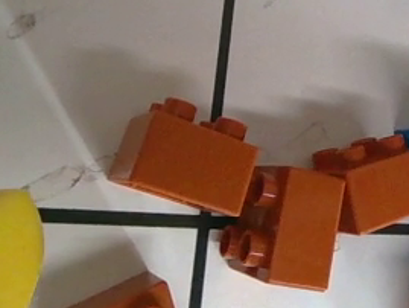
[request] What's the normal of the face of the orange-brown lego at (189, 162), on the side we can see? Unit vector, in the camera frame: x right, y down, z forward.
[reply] [0.30, -0.05, -0.95]
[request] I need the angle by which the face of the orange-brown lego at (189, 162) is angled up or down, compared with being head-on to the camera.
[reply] 2° up
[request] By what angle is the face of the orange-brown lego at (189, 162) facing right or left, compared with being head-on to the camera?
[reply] 16° right
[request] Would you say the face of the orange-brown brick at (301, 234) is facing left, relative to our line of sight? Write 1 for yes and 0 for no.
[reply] 0
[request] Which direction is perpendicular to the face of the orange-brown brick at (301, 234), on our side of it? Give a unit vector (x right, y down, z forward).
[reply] [0.27, -0.02, -0.96]
